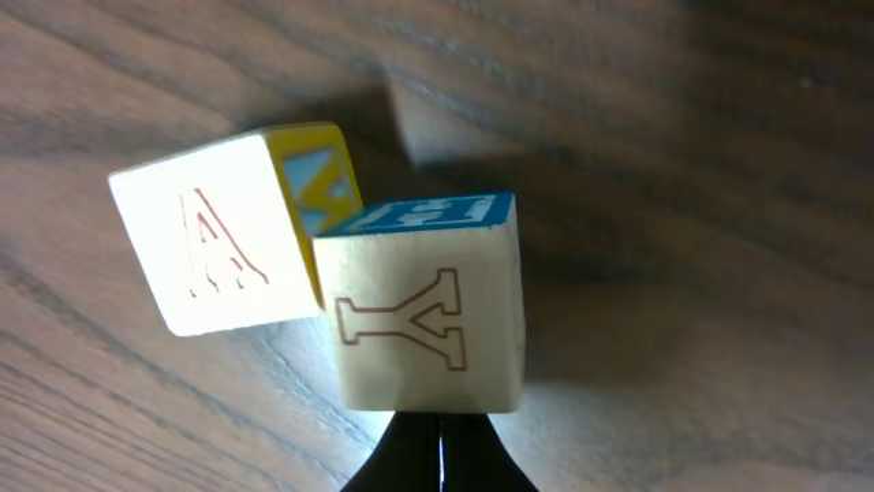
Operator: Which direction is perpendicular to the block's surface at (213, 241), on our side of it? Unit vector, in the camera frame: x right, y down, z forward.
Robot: (-0.15, 0.29, -0.94)
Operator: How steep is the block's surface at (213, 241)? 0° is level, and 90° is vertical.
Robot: 3°.
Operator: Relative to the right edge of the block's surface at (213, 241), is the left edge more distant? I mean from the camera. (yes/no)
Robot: Yes.
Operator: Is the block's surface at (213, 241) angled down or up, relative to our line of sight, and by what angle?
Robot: Down by 20°.
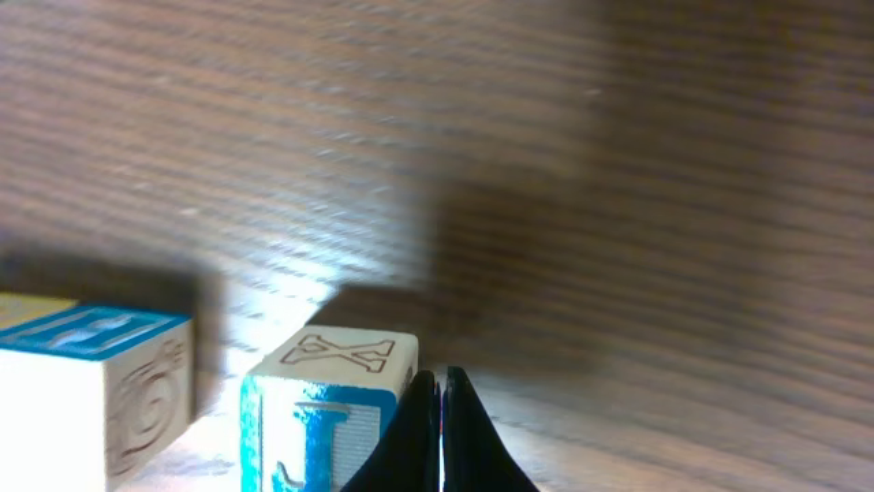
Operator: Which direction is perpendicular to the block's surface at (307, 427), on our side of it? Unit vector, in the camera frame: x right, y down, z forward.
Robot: (-0.08, 0.09, -0.99)
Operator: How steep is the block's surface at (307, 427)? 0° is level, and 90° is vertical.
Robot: 2°.
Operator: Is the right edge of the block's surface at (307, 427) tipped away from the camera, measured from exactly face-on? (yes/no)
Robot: No.
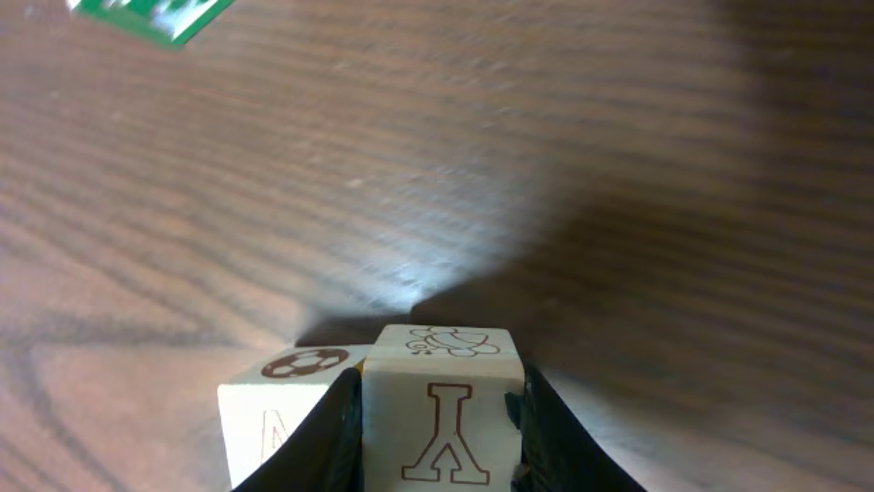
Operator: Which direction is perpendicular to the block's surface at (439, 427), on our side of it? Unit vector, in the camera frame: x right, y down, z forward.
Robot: (-0.03, -0.07, -1.00)
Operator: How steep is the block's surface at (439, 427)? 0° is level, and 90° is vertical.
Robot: 18°.
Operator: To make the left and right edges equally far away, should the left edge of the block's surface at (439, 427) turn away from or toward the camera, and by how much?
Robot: Turn it toward the camera by 2°.
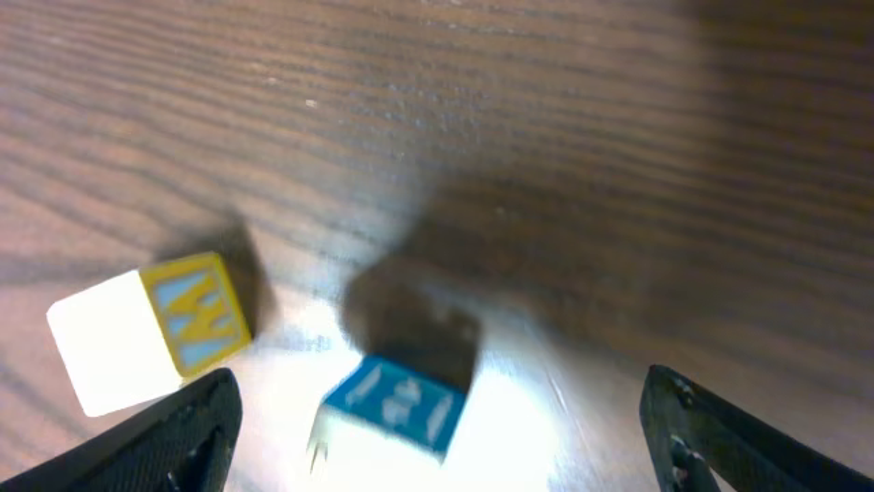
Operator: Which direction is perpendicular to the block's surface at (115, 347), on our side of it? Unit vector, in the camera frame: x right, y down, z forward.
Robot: (-0.17, 0.14, -0.97)
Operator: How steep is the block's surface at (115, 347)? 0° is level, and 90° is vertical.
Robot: 4°.
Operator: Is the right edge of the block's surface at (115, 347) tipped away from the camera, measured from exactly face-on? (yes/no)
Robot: No.
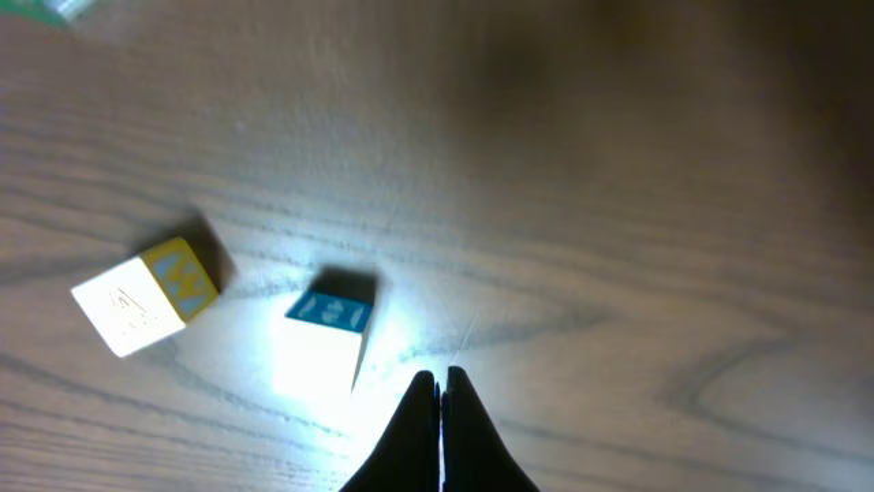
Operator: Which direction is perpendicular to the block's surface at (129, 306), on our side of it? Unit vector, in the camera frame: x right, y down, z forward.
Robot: (0.06, 0.26, -0.97)
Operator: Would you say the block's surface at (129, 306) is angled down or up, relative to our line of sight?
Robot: Down.
